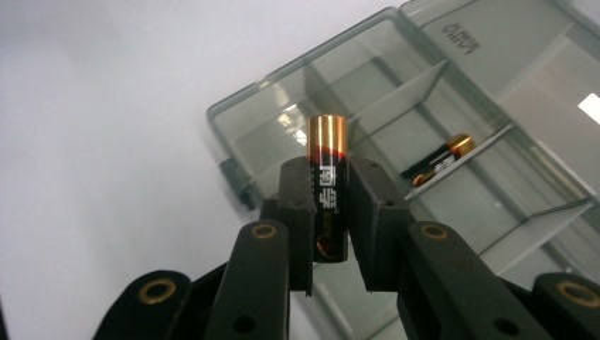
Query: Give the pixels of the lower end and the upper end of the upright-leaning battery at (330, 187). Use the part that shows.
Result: (333, 261) and (327, 115)
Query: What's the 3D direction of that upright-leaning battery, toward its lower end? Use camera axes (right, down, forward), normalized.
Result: x=0.03, y=0.99, z=-0.11
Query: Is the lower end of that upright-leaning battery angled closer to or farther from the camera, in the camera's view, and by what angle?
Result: 3° closer.
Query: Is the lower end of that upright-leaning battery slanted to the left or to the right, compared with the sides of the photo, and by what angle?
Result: 2° right.
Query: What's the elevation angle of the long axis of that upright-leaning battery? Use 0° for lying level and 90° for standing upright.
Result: 12°.
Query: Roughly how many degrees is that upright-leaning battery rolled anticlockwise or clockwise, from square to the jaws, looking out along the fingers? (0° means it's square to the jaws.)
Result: 2° anticlockwise.
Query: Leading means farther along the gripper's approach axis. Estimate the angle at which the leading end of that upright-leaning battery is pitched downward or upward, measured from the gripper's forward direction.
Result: 66° up.
